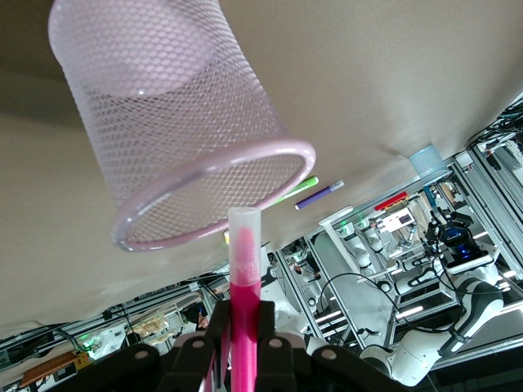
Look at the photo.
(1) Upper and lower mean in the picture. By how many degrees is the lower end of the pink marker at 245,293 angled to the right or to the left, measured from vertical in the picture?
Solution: 0 degrees
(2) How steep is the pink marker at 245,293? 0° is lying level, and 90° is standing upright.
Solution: 56 degrees
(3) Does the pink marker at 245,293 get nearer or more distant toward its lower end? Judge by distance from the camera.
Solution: More distant
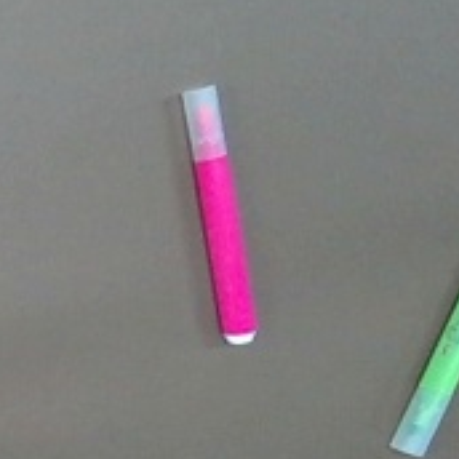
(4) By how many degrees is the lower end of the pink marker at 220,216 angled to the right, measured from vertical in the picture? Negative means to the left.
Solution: 10
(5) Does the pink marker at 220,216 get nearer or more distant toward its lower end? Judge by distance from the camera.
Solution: More distant
